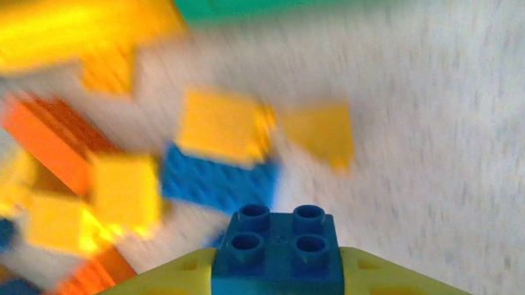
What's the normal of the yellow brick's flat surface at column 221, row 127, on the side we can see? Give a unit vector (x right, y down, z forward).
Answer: x=-0.21, y=0.10, z=-0.97
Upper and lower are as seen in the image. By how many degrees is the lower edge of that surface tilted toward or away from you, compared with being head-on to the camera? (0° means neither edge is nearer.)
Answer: 2 deg away
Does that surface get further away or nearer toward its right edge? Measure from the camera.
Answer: nearer
